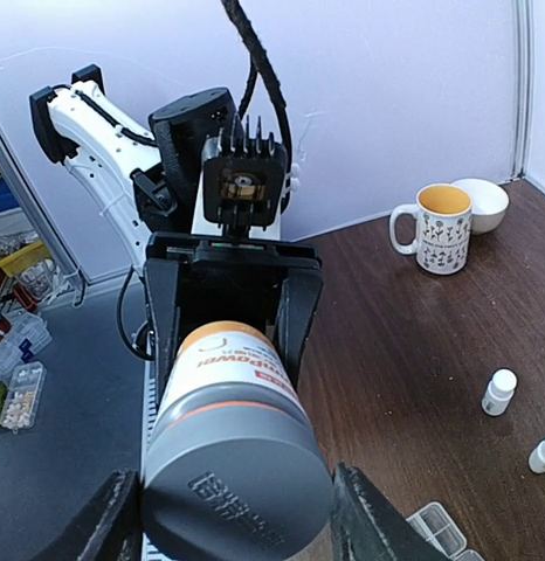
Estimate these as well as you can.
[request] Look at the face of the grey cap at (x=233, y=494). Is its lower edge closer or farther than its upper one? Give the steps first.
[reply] Normal (right, down, forward): [0.19, 0.10, -0.98]
Result: Farther.
